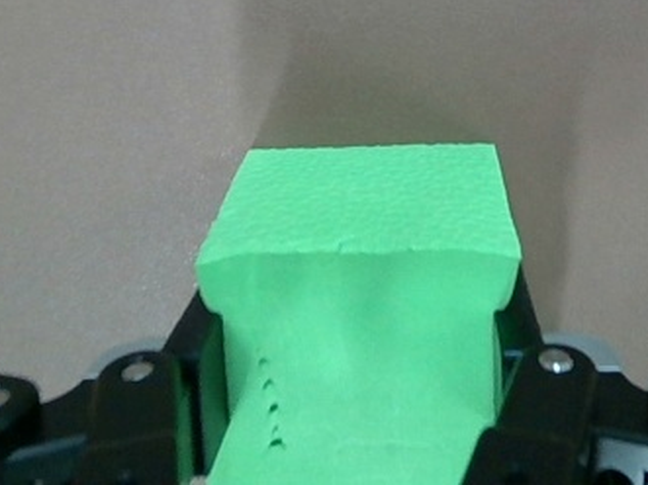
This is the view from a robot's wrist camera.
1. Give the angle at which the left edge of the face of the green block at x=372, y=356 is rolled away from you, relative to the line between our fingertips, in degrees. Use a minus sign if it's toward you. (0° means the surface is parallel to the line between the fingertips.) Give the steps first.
Normal (right, down, forward): (-0.12, 0.35, -0.93)
Line between the fingertips: (0.99, 0.00, -0.11)
Result: 1
